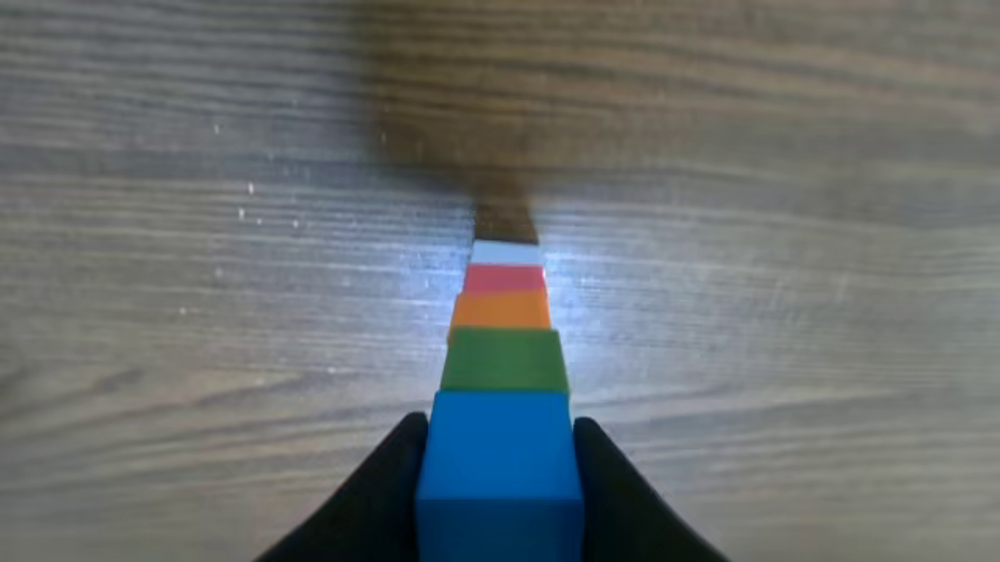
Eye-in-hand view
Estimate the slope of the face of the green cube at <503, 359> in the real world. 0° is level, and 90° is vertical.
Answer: 90°.
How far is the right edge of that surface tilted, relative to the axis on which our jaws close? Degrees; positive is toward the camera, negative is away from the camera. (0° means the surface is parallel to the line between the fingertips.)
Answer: 1
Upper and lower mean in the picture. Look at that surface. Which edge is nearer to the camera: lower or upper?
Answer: Lower.
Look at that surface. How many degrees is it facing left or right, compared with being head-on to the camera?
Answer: Right by 1°.
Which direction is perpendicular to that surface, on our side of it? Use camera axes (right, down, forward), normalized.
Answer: [0.01, -0.94, -0.35]
